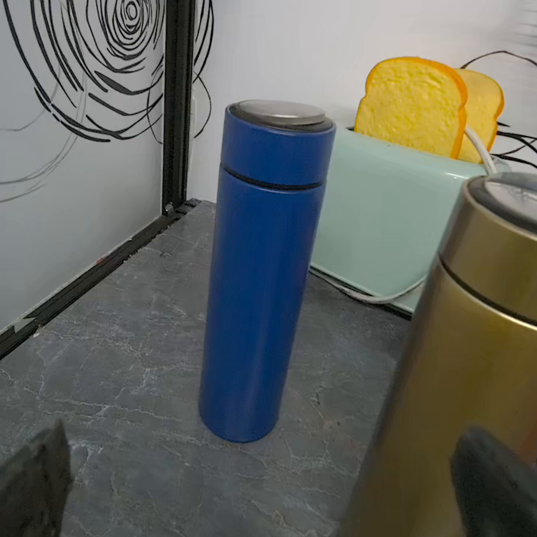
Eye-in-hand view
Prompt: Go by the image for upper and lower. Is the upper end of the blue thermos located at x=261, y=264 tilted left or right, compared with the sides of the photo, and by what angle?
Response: 9 degrees right.

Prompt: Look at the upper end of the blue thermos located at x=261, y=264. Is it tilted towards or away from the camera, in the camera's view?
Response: Towards.

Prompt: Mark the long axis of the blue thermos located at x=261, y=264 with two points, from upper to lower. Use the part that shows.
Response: x=286, y=101 and x=233, y=442

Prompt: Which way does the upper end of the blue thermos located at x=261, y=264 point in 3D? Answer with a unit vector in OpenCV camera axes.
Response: (0.15, -0.82, -0.55)

